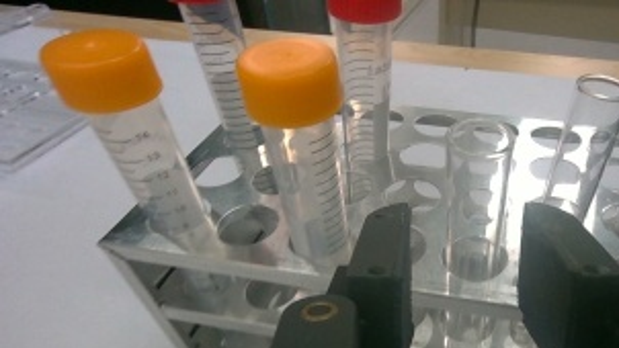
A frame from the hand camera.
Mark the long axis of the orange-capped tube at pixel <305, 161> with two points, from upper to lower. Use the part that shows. <282, 40> and <326, 270>
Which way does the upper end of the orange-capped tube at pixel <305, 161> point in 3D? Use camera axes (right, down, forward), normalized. [-0.13, -0.75, -0.65]
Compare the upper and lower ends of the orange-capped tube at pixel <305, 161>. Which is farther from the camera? the lower end
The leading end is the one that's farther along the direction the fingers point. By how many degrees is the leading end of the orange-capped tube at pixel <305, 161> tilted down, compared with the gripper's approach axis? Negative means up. 58
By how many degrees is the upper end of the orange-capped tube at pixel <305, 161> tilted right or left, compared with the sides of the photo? left by 11°
